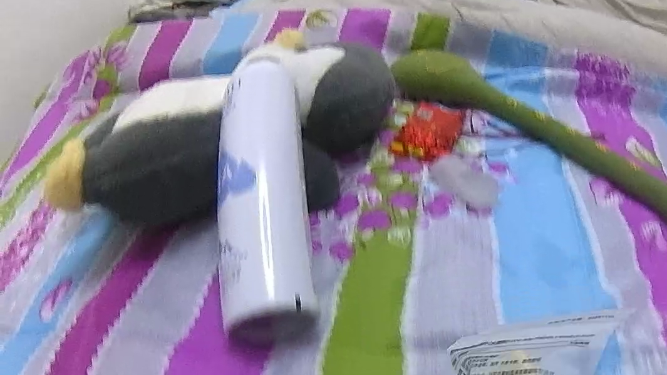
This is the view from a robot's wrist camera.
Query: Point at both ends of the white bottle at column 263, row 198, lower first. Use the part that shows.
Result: column 275, row 342 and column 266, row 55
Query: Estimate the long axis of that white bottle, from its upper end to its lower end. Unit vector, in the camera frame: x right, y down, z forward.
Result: x=0.12, y=0.81, z=-0.58
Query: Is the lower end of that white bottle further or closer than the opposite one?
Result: Closer
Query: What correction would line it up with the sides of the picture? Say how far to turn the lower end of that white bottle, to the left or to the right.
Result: Turn it left by 2 degrees
